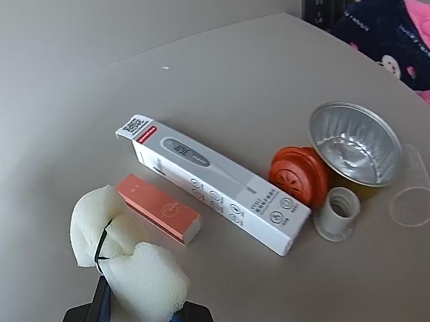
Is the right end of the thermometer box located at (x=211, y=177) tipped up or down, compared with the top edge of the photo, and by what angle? 33° down
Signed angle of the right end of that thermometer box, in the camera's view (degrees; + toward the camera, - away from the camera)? 28
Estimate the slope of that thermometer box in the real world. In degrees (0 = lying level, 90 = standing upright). 1°
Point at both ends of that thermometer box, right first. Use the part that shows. (x=297, y=236) and (x=120, y=123)
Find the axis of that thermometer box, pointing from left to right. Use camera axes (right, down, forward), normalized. (0.78, 0.46, -0.42)
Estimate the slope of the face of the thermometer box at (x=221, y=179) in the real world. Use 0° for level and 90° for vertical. 2°
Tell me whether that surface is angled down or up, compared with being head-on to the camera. Up
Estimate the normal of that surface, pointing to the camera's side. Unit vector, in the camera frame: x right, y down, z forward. (-0.07, -0.62, -0.78)
